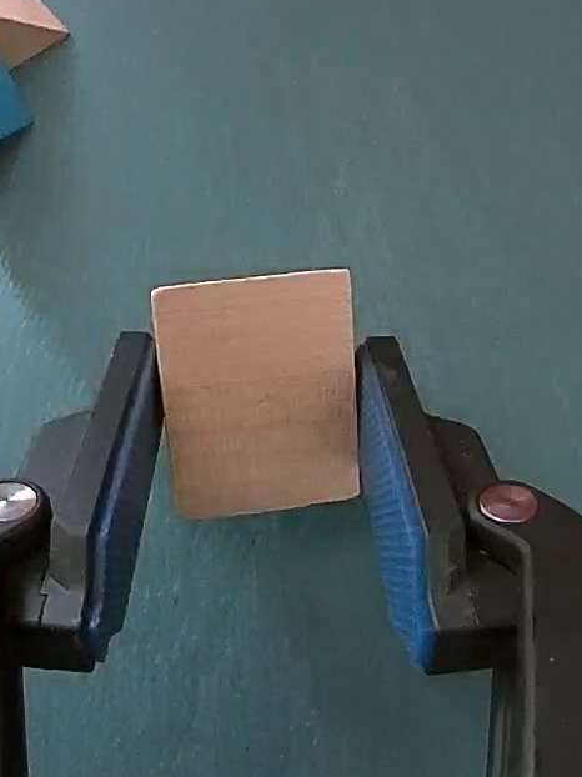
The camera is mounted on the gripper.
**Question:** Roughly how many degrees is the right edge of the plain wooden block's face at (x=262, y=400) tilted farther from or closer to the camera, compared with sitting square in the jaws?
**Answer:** farther by 4 degrees

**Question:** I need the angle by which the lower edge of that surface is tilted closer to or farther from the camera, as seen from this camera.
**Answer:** farther by 21 degrees

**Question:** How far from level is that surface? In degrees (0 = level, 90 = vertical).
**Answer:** 46 degrees

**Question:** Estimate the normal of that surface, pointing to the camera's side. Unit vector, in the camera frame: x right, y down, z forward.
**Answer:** x=0.12, y=0.33, z=-0.93

